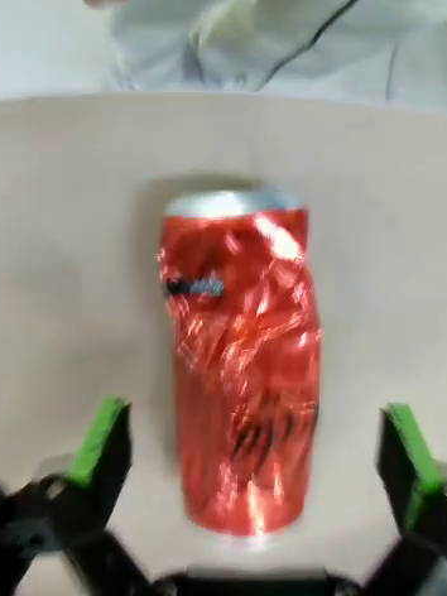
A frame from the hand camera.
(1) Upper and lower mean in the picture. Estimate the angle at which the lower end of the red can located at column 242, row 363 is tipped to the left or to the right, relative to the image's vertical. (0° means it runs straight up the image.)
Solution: to the right by 5 degrees
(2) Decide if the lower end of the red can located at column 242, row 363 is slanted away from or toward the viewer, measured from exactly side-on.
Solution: away from the viewer
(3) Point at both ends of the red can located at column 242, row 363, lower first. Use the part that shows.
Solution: column 256, row 534 and column 227, row 191
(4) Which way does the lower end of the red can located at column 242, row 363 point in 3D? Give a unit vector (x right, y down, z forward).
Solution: x=0.09, y=0.98, z=0.17
